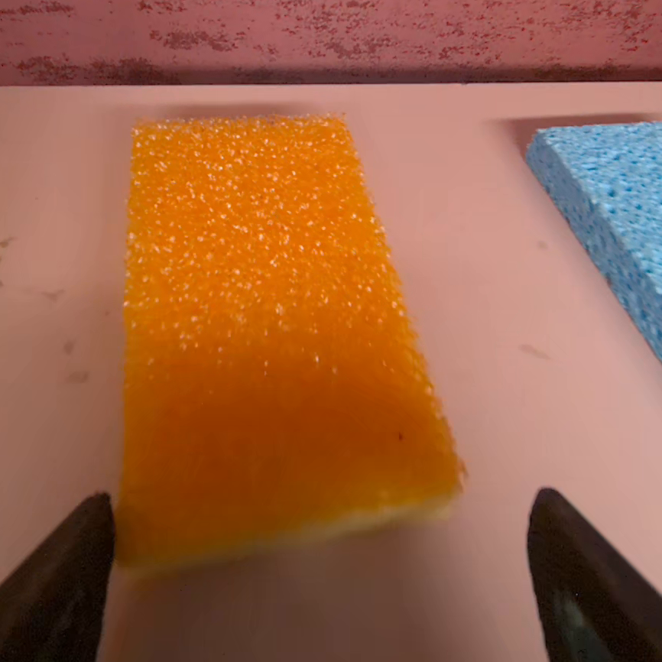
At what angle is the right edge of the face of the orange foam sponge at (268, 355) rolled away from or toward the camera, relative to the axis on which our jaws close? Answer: Away by 3 degrees
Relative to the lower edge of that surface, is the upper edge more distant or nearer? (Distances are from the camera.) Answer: More distant
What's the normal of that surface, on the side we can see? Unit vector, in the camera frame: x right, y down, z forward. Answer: [0.08, -0.51, -0.85]
